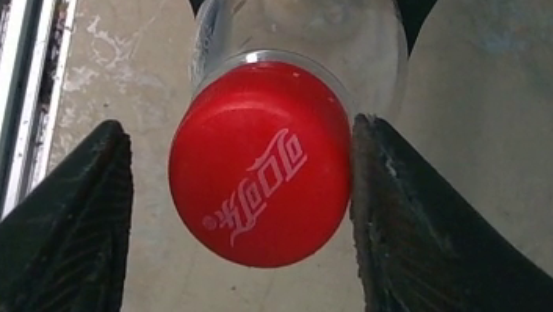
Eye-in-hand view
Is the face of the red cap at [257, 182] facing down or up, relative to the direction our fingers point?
Up.
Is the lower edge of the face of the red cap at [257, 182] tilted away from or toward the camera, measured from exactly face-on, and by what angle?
33 degrees away.
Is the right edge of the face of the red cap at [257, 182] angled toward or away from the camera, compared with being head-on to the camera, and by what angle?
8 degrees toward.
